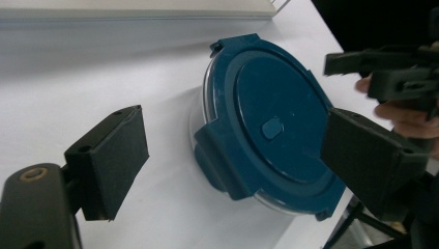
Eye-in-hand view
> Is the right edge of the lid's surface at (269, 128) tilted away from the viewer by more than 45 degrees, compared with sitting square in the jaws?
No
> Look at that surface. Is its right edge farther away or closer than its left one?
Farther away
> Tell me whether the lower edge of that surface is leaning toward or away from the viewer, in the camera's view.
Toward the viewer
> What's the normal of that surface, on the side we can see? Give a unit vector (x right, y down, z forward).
(0.53, -0.37, -0.77)
